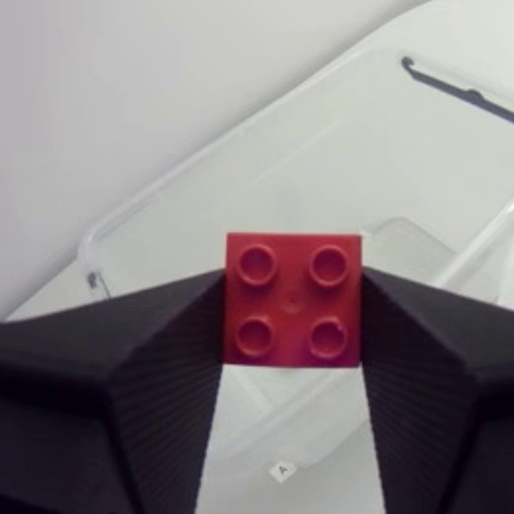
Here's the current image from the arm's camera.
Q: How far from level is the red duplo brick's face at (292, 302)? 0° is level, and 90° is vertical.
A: 35°
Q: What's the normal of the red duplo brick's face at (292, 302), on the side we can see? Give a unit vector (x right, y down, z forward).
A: (-0.14, -0.04, -0.99)
